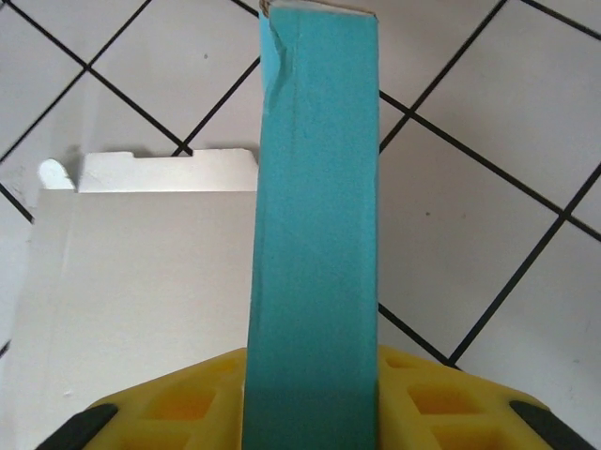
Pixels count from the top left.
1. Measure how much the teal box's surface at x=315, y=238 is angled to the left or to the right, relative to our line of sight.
6 degrees to the right
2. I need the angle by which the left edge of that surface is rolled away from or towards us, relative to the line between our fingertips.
4 degrees towards us
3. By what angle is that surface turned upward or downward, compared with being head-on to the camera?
8 degrees upward
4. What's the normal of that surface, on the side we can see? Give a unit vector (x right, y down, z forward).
(0.06, -0.18, -0.98)
